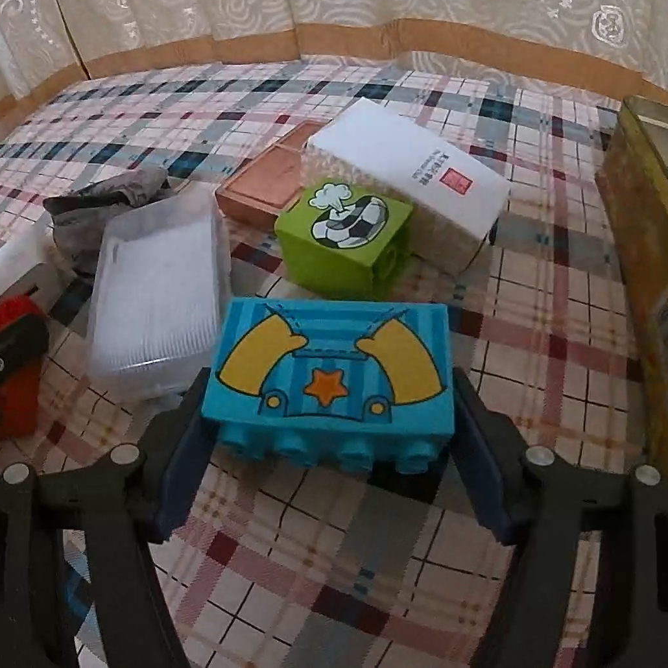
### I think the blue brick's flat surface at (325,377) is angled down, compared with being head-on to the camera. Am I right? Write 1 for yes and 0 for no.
0

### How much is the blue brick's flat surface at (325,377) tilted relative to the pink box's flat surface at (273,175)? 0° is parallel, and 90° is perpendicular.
5 degrees

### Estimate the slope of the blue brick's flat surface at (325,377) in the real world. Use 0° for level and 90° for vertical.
4 degrees

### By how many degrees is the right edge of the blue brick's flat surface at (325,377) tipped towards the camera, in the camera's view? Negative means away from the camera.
3

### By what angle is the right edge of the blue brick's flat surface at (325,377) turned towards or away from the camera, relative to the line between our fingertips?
3 degrees towards the camera

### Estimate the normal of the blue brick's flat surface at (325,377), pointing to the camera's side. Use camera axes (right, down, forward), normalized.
x=-0.03, y=-0.52, z=-0.86

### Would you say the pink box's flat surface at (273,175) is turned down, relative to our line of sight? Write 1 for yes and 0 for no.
0

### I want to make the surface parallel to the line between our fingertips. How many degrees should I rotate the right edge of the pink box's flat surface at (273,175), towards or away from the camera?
Turn it 8 degrees away from the camera

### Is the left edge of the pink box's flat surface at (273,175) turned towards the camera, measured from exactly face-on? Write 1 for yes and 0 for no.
0

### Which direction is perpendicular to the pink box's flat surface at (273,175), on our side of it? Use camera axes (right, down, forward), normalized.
x=-0.12, y=-0.52, z=-0.85

